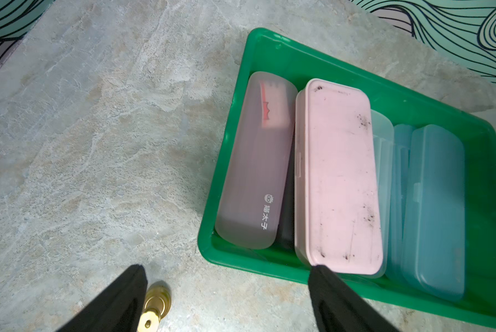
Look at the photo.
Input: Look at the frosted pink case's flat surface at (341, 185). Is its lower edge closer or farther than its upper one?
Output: Closer.
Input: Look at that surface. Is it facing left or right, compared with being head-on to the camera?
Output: Right.
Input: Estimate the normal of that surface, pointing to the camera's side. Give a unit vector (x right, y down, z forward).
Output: x=0.26, y=-0.25, z=-0.93
